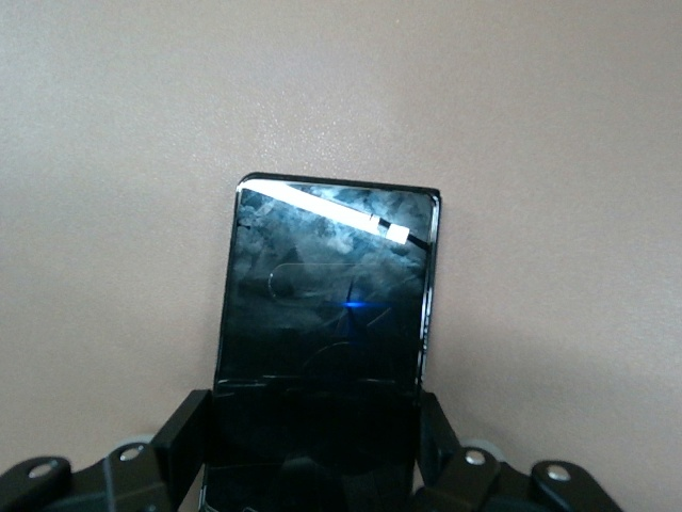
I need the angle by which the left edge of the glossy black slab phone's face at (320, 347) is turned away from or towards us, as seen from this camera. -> 5° away
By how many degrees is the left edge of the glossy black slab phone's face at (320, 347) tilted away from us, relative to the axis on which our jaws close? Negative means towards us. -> 2
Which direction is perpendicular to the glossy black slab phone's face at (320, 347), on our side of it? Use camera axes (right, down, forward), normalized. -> [-0.03, -0.05, -1.00]
